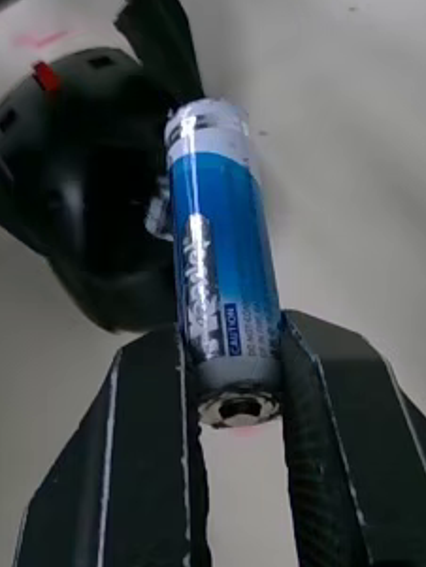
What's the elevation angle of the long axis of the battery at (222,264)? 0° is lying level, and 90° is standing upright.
6 degrees.
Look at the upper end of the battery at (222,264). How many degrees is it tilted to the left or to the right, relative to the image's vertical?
6 degrees left.
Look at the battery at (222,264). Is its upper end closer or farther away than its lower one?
Farther away.
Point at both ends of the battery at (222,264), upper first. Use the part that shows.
(204,100) and (239,425)
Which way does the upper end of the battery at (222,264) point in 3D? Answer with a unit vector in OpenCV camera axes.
(-0.08, -0.81, 0.59)
